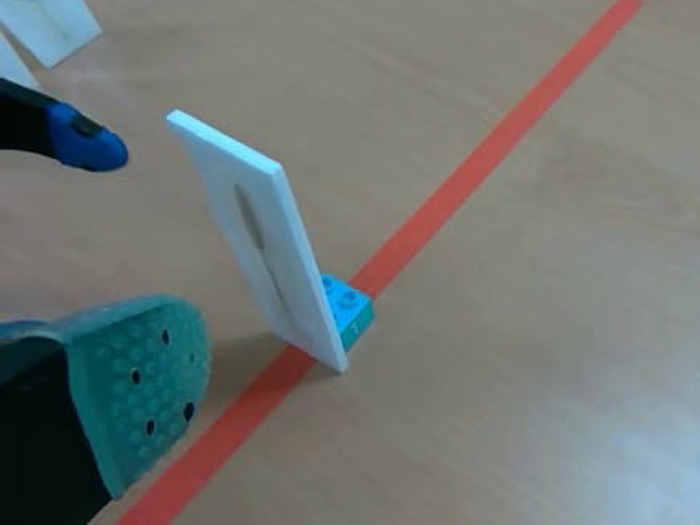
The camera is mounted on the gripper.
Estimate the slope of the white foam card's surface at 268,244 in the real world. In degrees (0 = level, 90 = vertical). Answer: 87°
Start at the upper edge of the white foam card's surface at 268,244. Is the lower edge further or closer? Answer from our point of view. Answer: further
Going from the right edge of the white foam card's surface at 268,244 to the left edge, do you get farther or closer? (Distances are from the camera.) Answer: farther
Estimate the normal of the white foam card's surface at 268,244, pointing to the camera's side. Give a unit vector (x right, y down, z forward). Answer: [-0.63, 0.66, -0.41]
